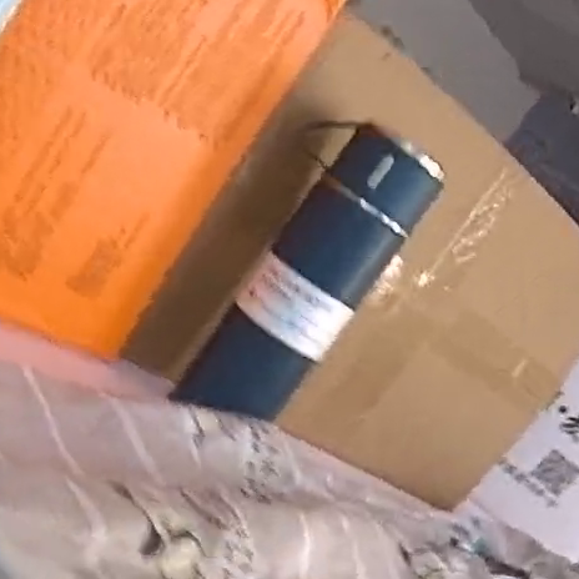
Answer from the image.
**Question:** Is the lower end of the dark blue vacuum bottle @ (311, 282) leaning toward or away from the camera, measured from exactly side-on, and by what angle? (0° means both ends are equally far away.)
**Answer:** Away from the camera by 5 deg.

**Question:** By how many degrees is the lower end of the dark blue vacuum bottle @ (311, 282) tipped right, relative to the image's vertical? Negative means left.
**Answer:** -35

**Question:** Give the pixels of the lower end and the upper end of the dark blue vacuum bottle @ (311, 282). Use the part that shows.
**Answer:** (211, 423) and (410, 143)

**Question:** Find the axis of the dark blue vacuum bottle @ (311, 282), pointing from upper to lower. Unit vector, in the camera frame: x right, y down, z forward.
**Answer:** (-0.57, 0.82, 0.10)

